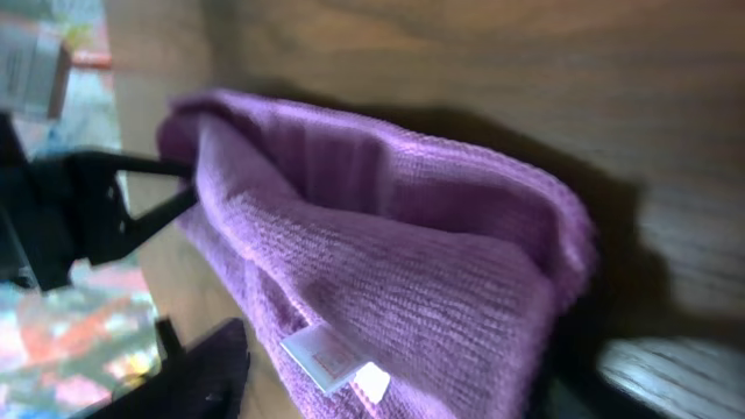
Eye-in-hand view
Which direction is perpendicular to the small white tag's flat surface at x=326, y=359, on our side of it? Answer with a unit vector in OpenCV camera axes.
x=-0.07, y=-0.74, z=-0.67

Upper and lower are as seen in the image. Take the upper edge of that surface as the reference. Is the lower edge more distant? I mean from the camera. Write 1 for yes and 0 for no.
0

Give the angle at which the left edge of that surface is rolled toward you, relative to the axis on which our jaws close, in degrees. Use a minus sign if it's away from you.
-4

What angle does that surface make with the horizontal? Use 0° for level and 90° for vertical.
70°

